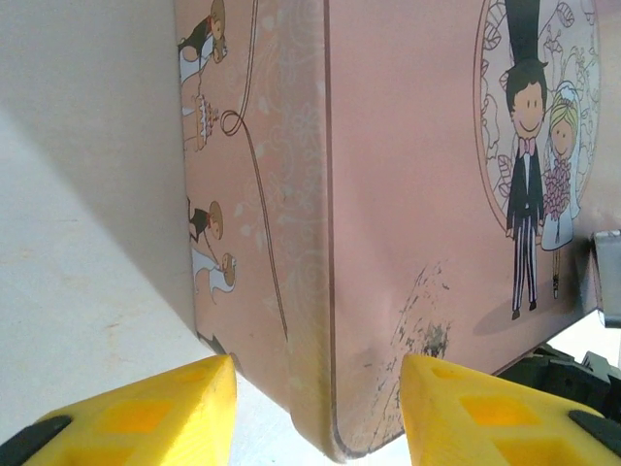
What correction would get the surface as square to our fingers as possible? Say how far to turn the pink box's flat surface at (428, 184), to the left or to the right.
turn it 41° left
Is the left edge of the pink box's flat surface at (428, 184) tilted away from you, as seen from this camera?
no
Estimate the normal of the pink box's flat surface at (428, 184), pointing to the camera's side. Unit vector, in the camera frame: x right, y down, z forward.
x=0.62, y=0.07, z=-0.78
